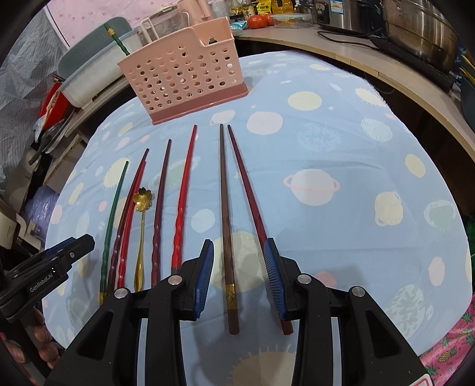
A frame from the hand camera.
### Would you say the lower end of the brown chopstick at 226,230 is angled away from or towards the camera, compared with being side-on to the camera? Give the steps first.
Ends: lower 235,334; upper 221,124
Axis, upper to lower (right, down, forward): (0.08, 0.82, -0.57)
Result: Towards the camera.

